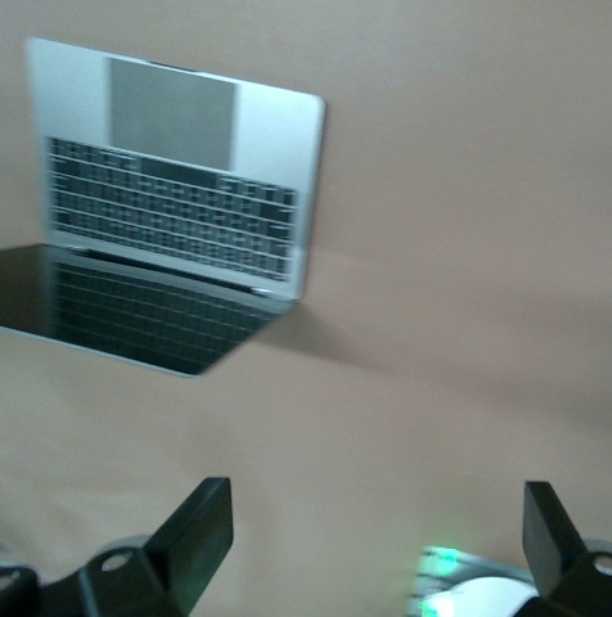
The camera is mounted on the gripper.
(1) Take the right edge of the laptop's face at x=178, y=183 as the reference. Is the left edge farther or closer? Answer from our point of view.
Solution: Farther.
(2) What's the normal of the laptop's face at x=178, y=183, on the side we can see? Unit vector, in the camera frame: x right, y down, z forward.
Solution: x=-0.33, y=0.31, z=-0.89
